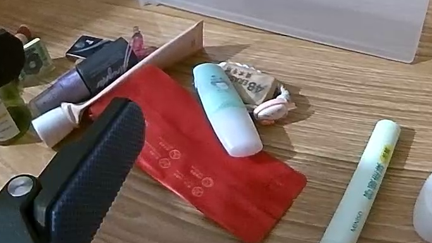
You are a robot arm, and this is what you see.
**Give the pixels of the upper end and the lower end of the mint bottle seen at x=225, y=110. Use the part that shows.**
x=201, y=63 and x=250, y=156

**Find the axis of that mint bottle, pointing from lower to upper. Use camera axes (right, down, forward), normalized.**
[-0.36, -0.74, 0.57]

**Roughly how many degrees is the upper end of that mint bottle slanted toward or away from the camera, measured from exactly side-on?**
Away by 36°.

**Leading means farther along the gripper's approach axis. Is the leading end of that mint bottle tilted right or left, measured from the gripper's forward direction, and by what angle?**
Left by 33°.

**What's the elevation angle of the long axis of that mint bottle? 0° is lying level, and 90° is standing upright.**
5°.

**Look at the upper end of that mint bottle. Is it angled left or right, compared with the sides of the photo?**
Left.

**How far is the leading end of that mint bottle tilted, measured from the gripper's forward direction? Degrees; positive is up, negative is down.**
23

